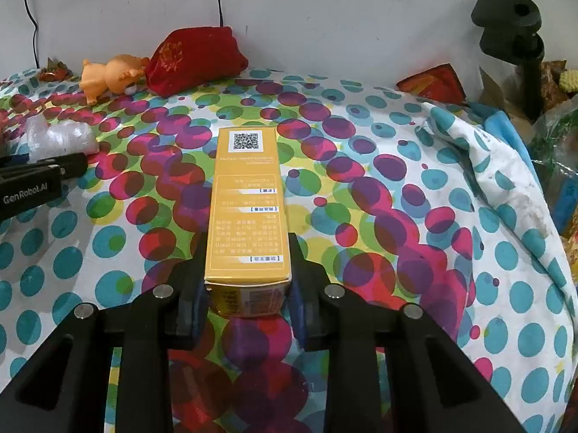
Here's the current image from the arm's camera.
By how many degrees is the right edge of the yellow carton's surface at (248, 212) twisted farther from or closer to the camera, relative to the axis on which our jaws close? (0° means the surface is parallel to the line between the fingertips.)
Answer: 2° closer
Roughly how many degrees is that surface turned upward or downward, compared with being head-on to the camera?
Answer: 34° up
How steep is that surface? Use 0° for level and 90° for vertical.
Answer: 1°
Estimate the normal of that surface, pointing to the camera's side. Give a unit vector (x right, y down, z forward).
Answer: [0.09, -0.54, -0.84]
